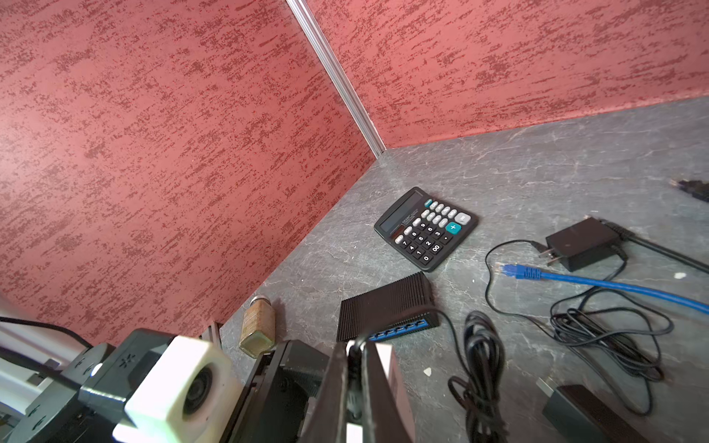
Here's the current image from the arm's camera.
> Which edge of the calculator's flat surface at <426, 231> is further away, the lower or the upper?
upper
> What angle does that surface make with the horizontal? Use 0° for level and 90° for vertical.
8°
